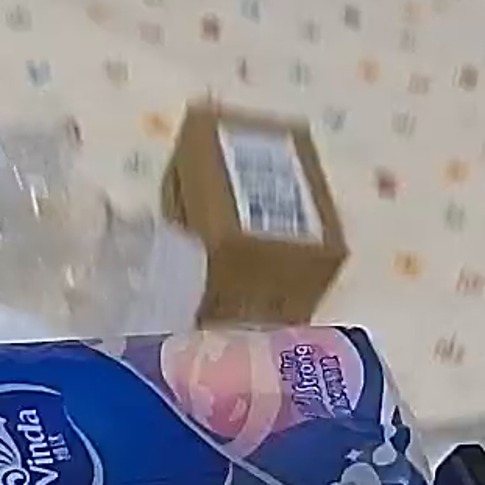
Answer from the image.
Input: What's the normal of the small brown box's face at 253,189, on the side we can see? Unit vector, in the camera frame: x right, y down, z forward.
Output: [0.27, -0.67, -0.69]
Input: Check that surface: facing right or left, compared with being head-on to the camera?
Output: Right.
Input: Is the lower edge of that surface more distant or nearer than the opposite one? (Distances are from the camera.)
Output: Nearer.
